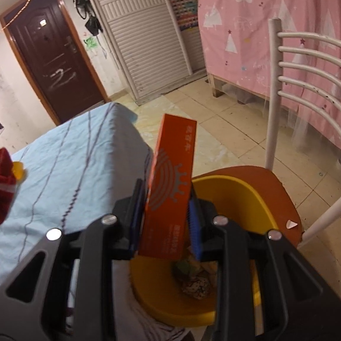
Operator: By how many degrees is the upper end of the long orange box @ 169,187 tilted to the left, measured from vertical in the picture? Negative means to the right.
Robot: -8
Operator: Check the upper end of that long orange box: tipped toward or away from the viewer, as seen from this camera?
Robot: Away from the viewer
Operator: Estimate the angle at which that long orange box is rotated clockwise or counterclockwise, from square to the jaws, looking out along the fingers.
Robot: Clockwise by 11 deg
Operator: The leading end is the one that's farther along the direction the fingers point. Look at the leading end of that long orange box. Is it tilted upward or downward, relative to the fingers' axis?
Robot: Upward
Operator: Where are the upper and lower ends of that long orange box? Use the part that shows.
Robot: 179,115 and 158,258
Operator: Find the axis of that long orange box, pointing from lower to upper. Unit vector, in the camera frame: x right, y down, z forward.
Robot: (0.14, -0.95, 0.26)
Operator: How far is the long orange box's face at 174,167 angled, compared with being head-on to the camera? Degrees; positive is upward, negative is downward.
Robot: 17
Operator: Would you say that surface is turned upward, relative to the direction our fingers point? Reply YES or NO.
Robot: YES
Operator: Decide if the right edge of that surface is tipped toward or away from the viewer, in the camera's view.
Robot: Away from the viewer
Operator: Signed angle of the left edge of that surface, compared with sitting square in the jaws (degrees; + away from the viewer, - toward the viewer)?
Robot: -8
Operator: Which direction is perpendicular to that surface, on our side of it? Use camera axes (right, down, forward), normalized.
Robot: (0.18, -0.27, -0.94)
